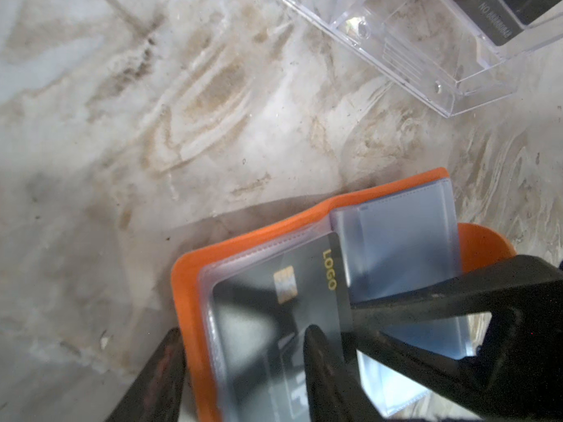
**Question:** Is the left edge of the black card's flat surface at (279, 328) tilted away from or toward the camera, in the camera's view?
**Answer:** Toward.

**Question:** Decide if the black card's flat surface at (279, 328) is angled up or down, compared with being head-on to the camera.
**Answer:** Down.

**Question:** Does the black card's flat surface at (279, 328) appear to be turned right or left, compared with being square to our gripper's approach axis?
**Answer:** Right.

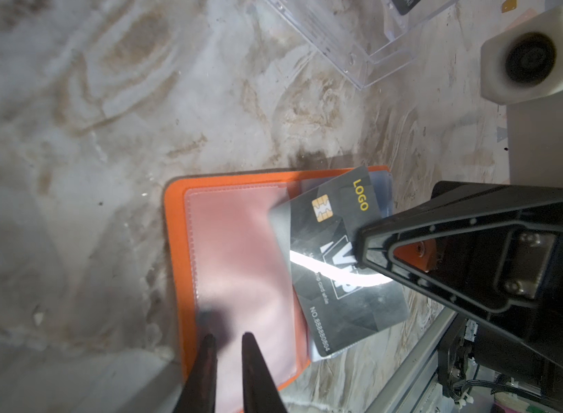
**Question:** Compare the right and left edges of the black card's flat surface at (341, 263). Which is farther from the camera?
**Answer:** Right.

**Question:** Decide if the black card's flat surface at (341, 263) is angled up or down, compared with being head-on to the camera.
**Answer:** Down.

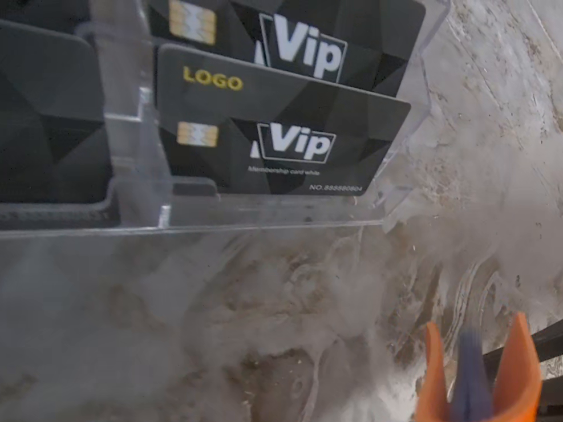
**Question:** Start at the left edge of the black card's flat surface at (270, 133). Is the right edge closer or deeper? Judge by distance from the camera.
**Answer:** Deeper.

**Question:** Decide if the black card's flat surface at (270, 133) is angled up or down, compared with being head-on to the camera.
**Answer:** Down.

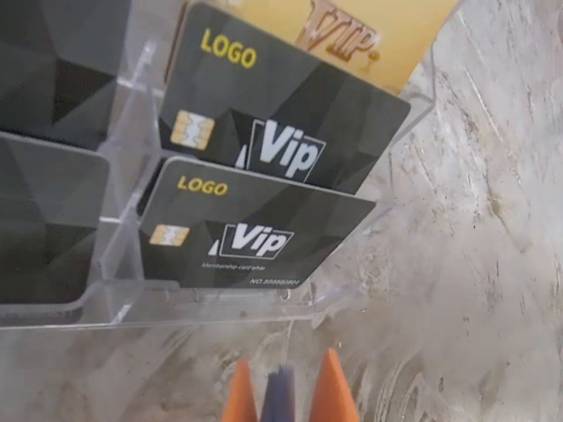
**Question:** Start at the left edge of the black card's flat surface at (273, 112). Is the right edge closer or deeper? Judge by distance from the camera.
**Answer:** Deeper.

